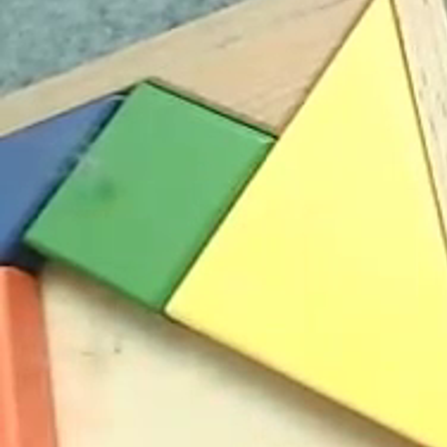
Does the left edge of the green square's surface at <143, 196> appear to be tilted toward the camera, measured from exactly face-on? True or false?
false
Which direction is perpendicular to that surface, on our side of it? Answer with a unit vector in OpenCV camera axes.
[-0.57, -0.38, -0.72]
